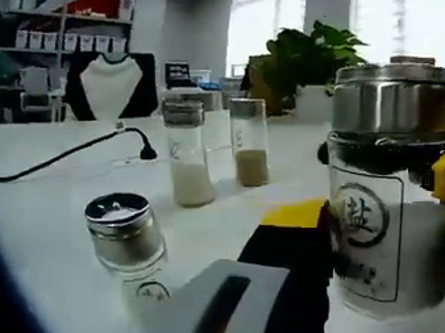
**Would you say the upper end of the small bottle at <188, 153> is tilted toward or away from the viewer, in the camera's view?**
Toward the viewer

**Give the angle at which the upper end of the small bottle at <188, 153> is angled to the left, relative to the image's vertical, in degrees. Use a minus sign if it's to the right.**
8

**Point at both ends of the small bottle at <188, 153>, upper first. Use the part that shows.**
<183, 100> and <198, 206>

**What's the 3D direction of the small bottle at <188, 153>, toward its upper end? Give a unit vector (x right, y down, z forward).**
[-0.10, -0.93, -0.35]

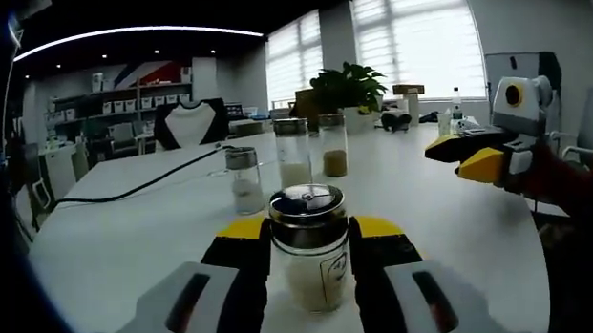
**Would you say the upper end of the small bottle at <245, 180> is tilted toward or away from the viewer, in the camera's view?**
Toward the viewer

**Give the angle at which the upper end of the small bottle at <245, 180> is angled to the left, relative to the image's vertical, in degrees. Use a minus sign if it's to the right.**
12

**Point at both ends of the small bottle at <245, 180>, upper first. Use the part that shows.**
<238, 147> and <252, 213>

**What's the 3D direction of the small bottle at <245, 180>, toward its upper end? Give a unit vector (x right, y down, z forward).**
[-0.14, -0.96, -0.24]

